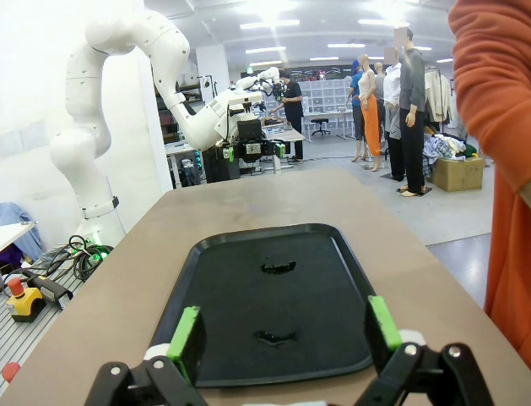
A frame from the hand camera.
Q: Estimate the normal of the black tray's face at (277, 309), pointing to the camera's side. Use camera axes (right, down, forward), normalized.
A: [-0.16, -0.93, -0.32]
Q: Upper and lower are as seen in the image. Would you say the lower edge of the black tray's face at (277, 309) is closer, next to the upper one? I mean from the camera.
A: yes
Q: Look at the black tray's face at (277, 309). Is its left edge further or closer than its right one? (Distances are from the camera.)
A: further
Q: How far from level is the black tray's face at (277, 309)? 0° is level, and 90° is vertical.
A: 1°
